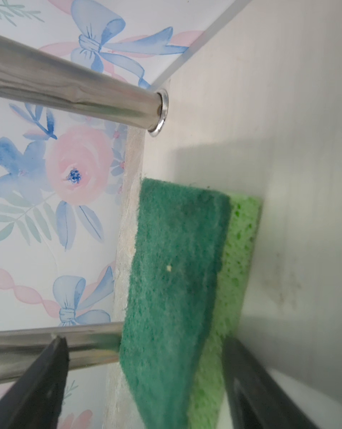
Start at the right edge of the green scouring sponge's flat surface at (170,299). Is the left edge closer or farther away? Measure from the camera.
Farther away
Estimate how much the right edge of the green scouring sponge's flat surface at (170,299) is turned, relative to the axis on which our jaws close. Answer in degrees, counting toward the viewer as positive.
65
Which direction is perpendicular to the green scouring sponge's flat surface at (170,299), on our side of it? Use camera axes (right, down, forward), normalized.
(-0.85, -0.07, -0.52)
